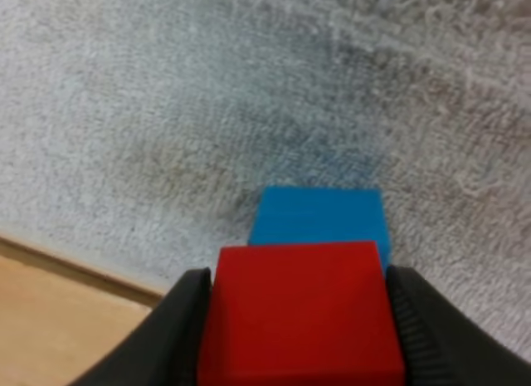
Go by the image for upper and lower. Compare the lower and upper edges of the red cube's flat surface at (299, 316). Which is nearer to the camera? lower
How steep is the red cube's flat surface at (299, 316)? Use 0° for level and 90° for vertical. 75°
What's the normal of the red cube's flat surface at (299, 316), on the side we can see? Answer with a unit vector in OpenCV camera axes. x=-0.03, y=-0.76, z=-0.65
